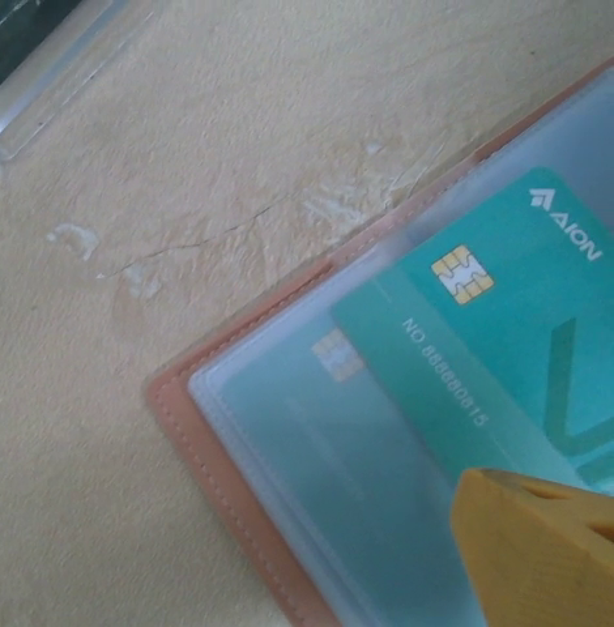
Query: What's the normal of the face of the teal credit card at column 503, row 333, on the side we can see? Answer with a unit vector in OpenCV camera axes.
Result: x=-0.12, y=-0.03, z=-0.99
